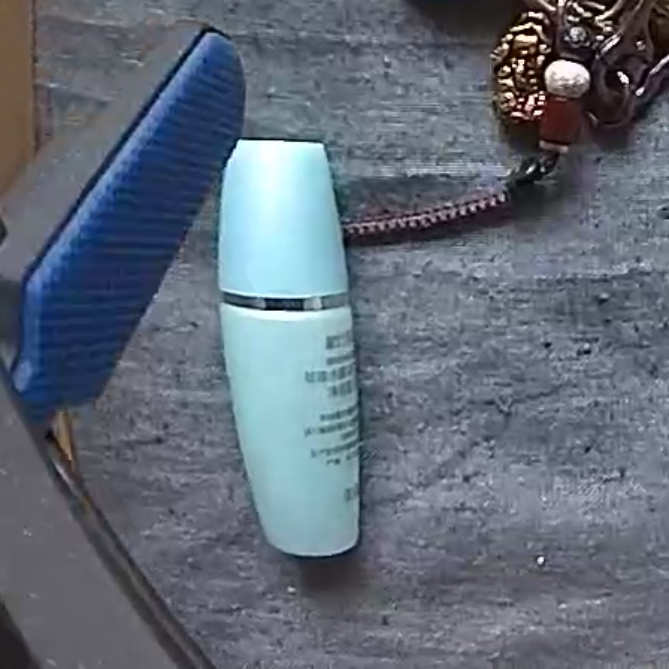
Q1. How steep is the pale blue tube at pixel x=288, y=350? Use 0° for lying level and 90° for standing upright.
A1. 3 degrees

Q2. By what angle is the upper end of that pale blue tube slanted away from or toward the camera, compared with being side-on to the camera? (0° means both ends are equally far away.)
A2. 14 degrees toward the camera

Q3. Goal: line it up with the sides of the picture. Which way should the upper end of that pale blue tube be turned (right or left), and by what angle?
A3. Turn it 6 degrees right

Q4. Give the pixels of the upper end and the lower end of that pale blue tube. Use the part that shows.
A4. x=276, y=140 and x=316, y=556

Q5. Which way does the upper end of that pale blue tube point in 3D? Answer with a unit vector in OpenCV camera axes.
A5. x=-0.04, y=-0.98, z=-0.21

